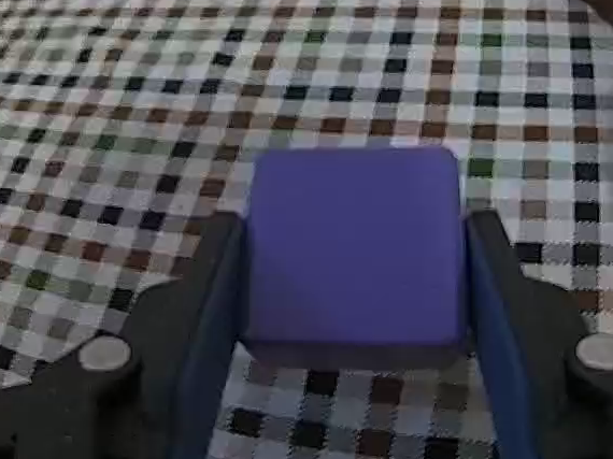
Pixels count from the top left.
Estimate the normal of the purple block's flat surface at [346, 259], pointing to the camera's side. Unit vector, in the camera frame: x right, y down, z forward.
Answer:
[-0.17, -0.33, -0.93]
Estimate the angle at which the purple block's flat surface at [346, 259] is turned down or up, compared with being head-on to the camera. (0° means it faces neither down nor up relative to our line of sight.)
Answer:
Up by 17°
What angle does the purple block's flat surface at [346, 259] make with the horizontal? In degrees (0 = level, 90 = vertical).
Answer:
12°
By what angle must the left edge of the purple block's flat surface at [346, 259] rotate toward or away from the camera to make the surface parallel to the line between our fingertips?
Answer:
Turn it toward the camera by 7°
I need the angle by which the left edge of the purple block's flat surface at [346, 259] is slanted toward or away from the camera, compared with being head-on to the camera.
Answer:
Away from the camera by 7°
